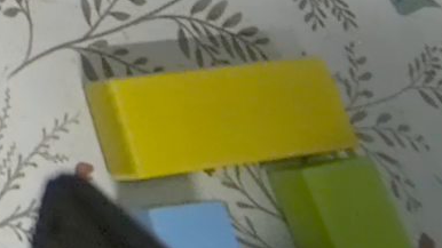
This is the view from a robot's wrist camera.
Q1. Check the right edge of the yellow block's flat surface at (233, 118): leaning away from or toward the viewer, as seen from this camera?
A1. Away from the viewer

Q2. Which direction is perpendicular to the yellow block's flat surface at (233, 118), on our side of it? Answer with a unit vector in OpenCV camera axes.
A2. (0.67, -0.13, -0.73)

